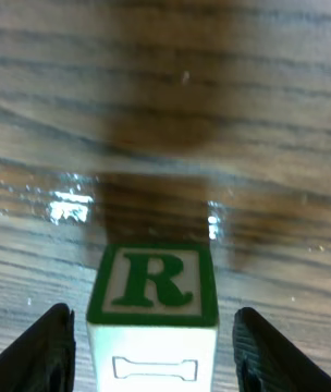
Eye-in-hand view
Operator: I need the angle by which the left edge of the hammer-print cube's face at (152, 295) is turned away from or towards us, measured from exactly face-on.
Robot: Away from us by 3°
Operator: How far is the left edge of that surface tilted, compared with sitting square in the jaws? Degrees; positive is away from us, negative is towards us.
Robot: 1
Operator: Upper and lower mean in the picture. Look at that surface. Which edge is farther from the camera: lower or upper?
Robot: The upper edge
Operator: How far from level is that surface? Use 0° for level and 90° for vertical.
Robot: 88°
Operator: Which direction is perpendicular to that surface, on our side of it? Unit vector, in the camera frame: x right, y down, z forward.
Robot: [-0.01, -0.85, -0.53]
